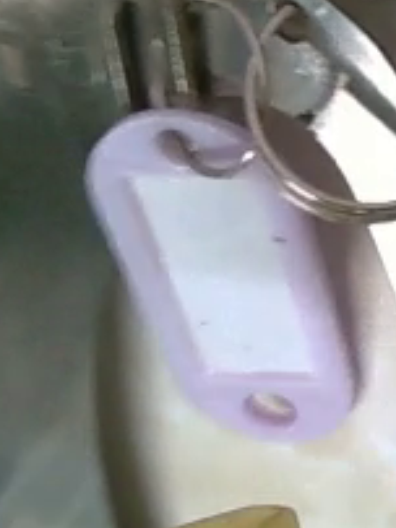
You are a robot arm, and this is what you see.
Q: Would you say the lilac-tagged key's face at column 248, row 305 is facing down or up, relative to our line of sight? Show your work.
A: Normal (right, down, forward): x=-0.33, y=0.69, z=-0.64
Result: Down
